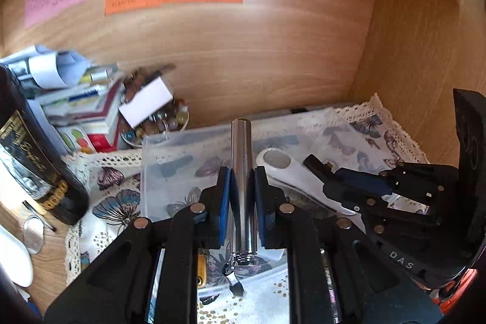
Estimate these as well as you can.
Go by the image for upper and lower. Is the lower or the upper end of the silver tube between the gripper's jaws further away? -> Upper.
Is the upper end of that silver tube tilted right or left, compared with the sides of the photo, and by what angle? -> Left by 2 degrees.
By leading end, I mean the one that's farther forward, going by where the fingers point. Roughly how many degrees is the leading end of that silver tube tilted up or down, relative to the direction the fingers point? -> Up by 39 degrees.
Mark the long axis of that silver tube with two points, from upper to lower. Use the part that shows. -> (240,118) and (245,265)
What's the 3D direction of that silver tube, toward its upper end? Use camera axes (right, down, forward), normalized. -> x=-0.03, y=-0.91, z=0.41
